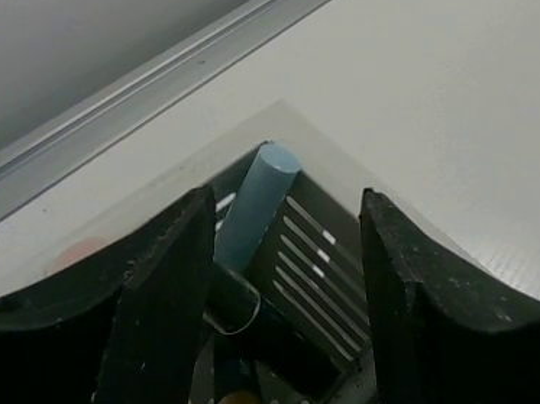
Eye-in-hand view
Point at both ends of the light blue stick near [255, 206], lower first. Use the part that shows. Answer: [225, 266] and [284, 147]
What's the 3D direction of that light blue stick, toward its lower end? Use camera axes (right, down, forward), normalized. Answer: (-0.38, 0.74, 0.55)
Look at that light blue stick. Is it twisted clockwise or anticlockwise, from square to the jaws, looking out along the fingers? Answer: clockwise
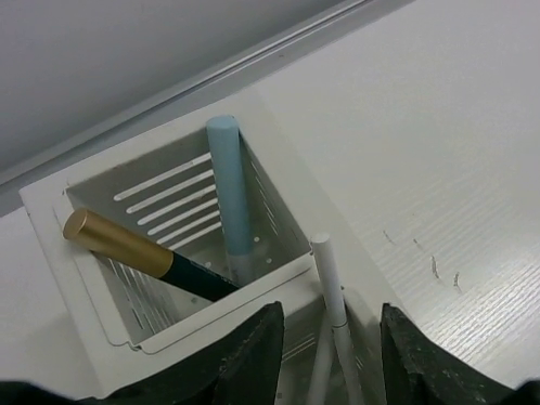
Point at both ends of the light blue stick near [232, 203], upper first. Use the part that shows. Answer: [219, 116] and [244, 285]
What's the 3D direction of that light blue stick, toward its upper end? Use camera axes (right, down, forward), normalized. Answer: (-0.06, -0.86, -0.51)
